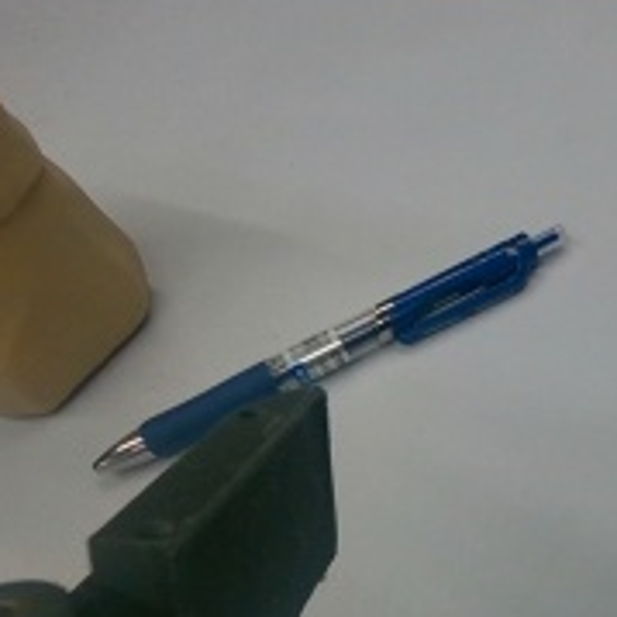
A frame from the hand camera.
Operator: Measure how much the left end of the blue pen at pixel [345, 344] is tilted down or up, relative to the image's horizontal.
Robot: 25 degrees down
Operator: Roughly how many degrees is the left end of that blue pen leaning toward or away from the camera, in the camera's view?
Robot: 3 degrees away
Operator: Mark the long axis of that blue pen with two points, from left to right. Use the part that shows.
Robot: [92, 463] and [567, 240]
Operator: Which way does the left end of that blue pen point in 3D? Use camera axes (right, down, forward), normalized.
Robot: (-0.90, 0.44, 0.06)
